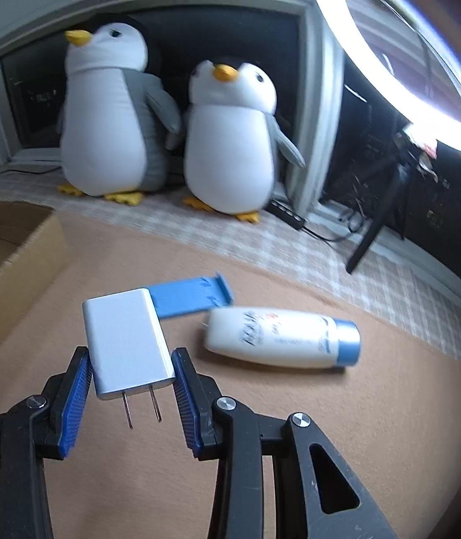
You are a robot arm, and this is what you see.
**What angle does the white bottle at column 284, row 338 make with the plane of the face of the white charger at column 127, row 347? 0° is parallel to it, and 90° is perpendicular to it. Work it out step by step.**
Ends: right column 360, row 346; left column 206, row 329
Axis, left to right (right, down, forward): [0.99, 0.12, 0.11]
Other normal: [0.28, -0.52, -0.81]
Result: 7°

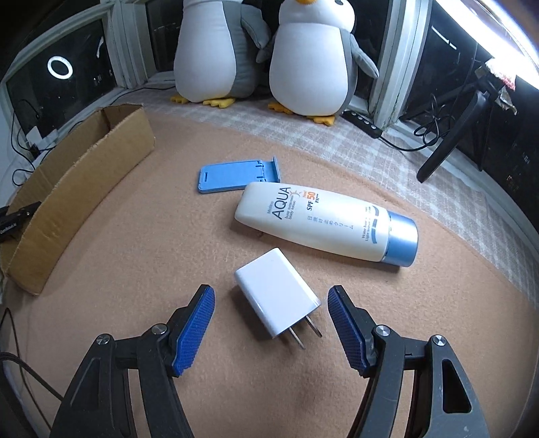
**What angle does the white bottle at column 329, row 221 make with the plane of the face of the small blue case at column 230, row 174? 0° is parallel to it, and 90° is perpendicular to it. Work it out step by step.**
Ends: left column 238, row 199; right column 417, row 247
Axis, right to left (right, down, forward): [-0.95, -0.24, 0.19]
Other normal: [0.02, -0.56, -0.83]
Result: 2°

